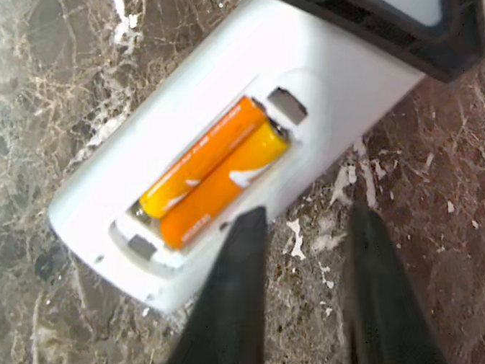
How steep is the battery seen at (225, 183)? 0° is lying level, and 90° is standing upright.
22°.
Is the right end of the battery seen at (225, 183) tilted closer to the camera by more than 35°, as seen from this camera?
No.
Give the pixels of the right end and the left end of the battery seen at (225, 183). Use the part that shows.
(279, 130) and (165, 242)
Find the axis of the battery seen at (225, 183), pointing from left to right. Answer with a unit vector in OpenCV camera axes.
[0.70, -0.59, -0.41]
